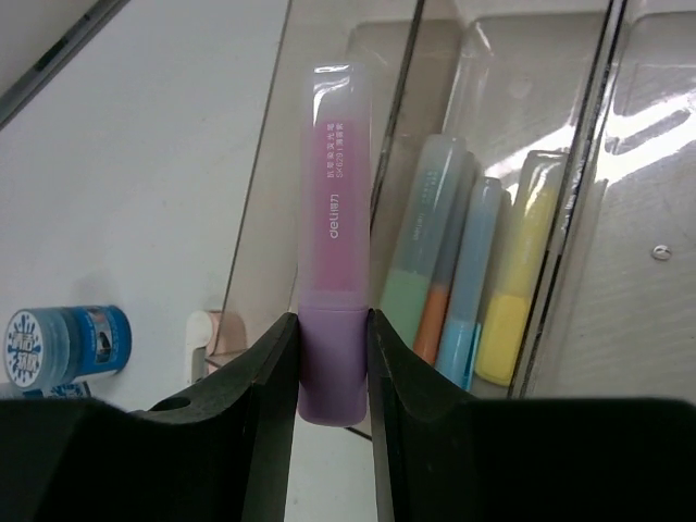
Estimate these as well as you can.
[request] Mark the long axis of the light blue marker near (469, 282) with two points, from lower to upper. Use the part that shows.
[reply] (449, 385) and (489, 177)
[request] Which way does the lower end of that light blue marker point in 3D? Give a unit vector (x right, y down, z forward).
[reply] [-0.17, 0.98, 0.04]
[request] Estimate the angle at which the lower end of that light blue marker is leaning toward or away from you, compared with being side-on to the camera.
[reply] 2 degrees away
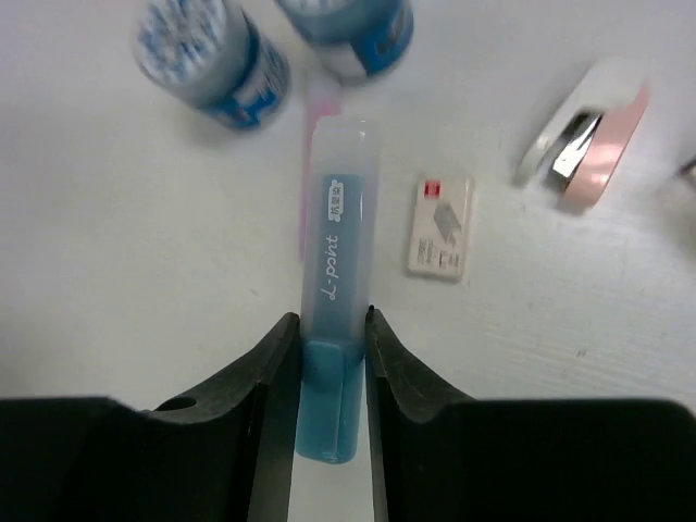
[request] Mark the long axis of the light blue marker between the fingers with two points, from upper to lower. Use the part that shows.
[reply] (346, 117) and (325, 461)
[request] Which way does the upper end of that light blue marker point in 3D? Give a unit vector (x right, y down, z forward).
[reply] [0.06, -1.00, 0.01]
